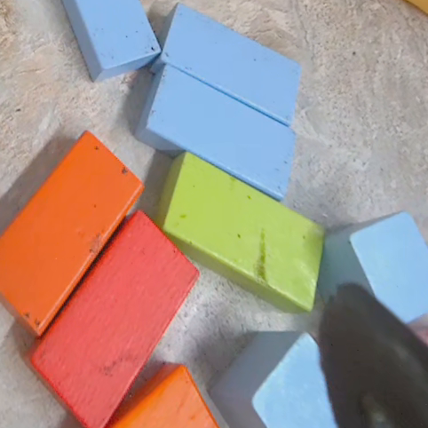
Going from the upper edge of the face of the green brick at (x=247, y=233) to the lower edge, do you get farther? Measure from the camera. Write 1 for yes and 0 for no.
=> 0
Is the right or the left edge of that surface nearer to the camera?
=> the left edge
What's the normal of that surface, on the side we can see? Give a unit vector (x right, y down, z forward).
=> [0.42, -0.14, -0.90]
